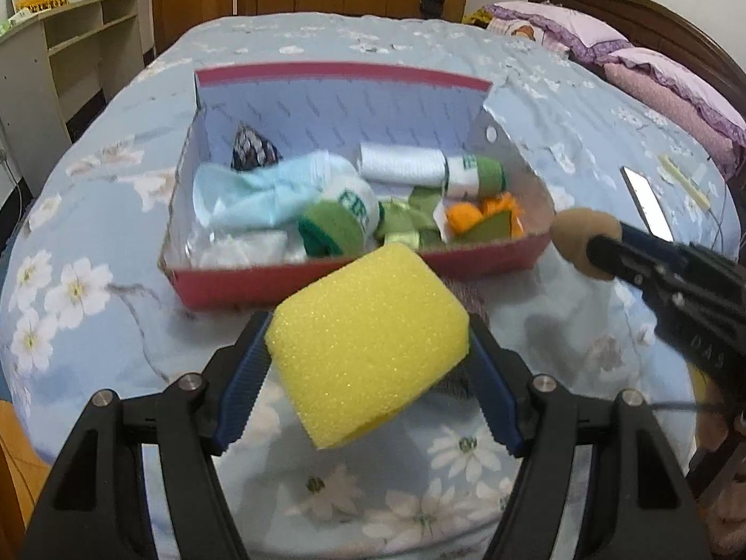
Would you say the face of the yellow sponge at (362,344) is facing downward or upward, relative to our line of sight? Up
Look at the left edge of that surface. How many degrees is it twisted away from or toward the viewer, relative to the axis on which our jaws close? 1 degree away
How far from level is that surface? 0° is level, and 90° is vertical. 10 degrees
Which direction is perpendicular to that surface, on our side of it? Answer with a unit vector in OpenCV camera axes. [0.01, -0.49, -0.87]
